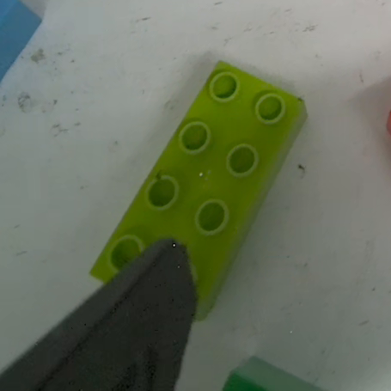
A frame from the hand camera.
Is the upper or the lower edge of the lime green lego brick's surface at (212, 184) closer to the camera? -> lower
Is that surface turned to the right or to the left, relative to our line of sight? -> left
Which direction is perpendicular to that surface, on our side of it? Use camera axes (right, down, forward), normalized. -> (-0.24, -0.19, -0.95)
